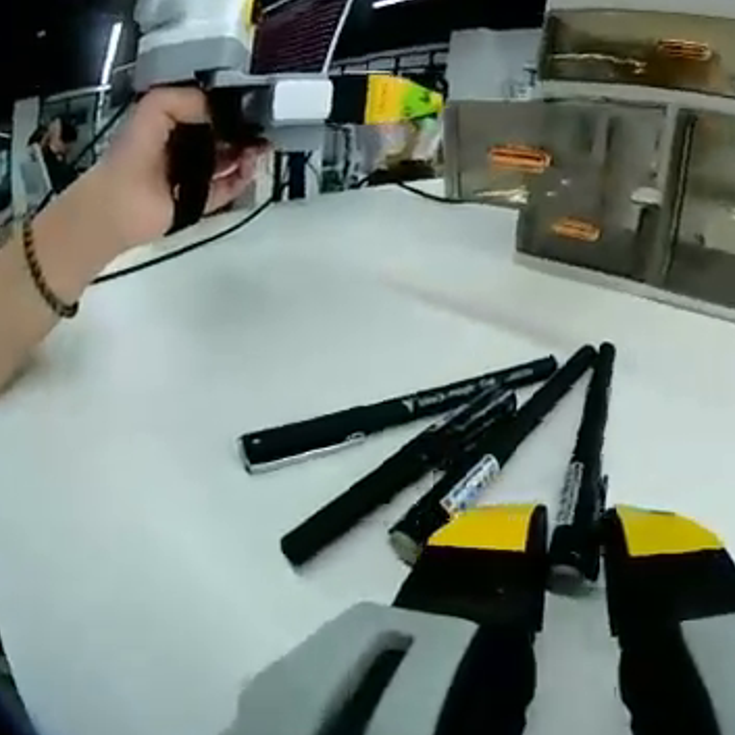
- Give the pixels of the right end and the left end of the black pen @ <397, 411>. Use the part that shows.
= <556, 361> and <241, 457>
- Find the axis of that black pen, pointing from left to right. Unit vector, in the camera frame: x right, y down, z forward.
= [0.95, -0.24, 0.22]
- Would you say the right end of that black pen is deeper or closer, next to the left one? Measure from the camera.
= deeper
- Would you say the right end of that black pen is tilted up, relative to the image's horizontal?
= yes
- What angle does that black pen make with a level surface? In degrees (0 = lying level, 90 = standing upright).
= 0°
